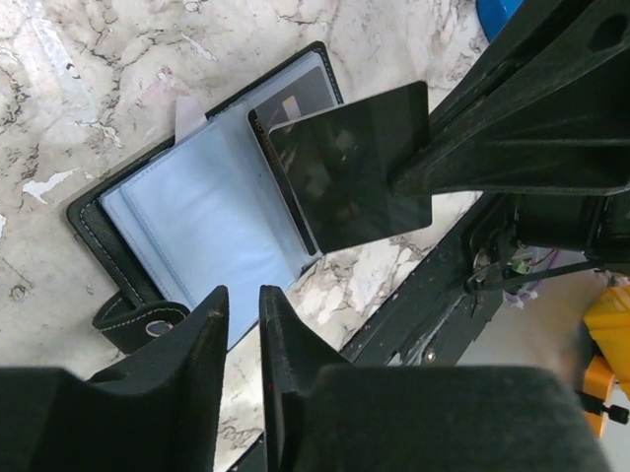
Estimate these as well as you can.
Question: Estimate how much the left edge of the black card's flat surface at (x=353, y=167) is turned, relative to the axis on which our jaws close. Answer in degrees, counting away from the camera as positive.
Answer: -2

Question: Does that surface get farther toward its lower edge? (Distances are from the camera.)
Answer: Yes.

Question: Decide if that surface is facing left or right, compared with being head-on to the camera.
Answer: Right.

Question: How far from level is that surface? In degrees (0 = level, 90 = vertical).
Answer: 51 degrees.

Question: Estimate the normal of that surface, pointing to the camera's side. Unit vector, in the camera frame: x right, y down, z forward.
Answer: x=0.13, y=0.75, z=-0.65

